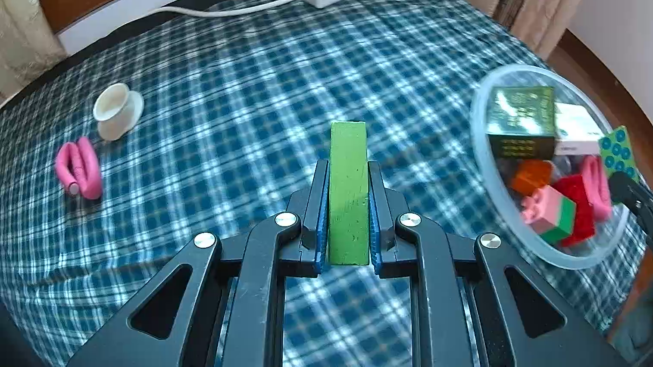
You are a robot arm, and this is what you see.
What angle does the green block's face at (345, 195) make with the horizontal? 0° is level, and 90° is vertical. 6°
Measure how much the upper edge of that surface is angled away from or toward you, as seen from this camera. 14° away from me
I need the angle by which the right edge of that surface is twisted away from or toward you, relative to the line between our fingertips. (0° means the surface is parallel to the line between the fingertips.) 0°
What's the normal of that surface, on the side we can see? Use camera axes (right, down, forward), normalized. (-0.05, -0.28, -0.96)
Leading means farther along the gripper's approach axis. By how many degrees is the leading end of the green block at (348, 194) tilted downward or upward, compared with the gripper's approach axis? 40° upward
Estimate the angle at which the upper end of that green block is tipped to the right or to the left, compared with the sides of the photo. 1° to the left
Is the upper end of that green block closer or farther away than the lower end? Farther away
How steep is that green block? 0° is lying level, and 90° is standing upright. 6°
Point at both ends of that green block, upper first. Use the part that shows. (347, 121) and (350, 265)
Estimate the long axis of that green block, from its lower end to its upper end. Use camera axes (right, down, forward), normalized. (0.02, -0.96, 0.28)
